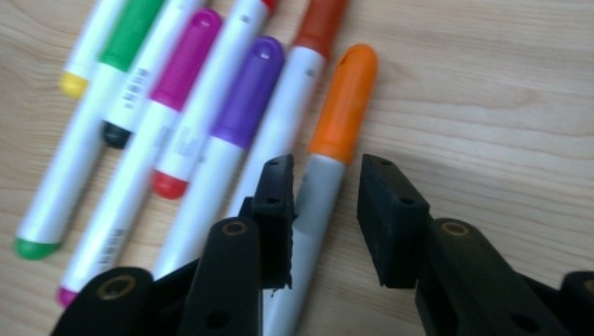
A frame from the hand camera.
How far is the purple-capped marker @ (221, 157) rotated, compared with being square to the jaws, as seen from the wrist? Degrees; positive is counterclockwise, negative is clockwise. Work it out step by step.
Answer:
Ends: upper (273, 39); lower (167, 281)
Axis, lower to upper (right, down, forward): [0.39, -0.92, 0.06]
Fingers: [-0.01, -0.30, 0.96]
Result: -24
